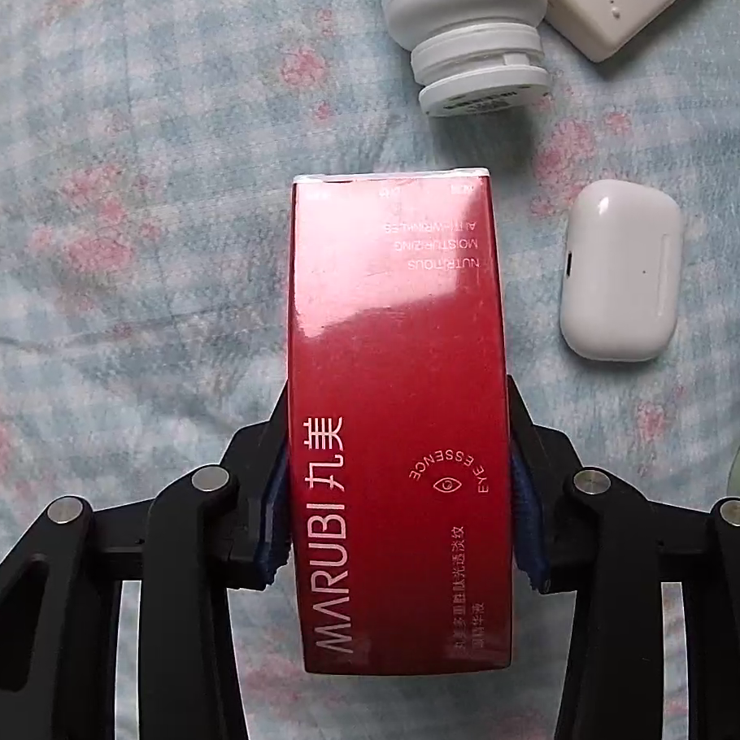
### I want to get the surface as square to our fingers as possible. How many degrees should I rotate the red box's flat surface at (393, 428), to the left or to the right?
turn it 1° to the left

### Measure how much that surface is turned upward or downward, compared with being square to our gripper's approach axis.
30° upward

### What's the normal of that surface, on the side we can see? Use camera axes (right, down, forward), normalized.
[-0.04, -0.04, -1.00]

